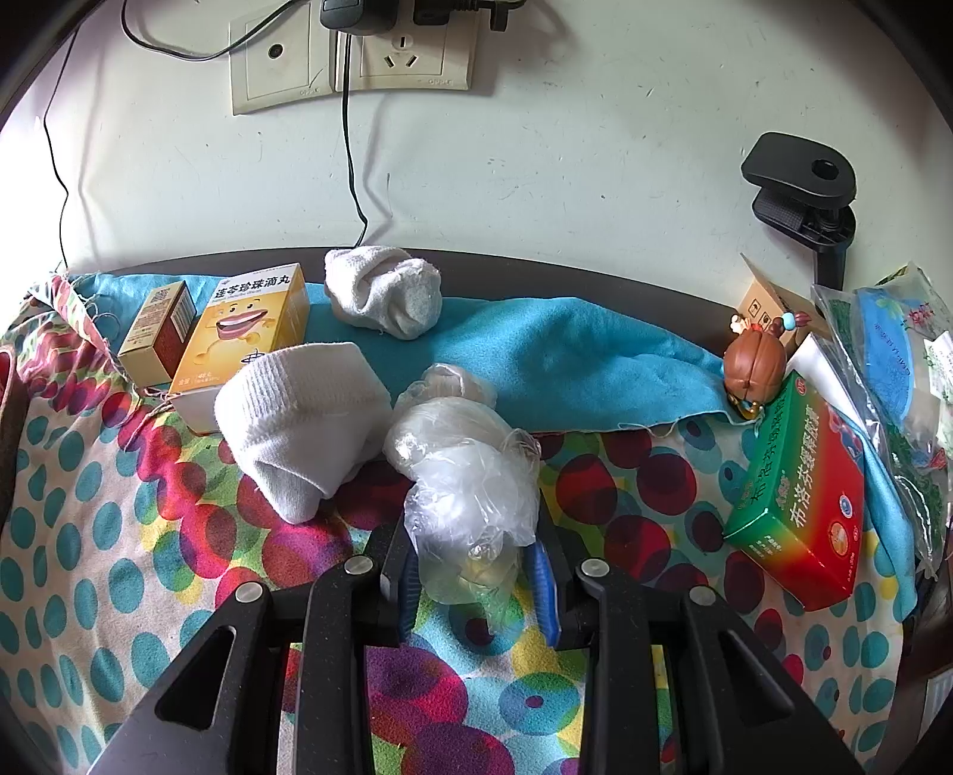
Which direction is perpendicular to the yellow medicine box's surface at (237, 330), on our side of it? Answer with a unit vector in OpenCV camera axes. (0.07, -0.64, -0.77)
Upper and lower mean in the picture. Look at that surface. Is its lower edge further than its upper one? No
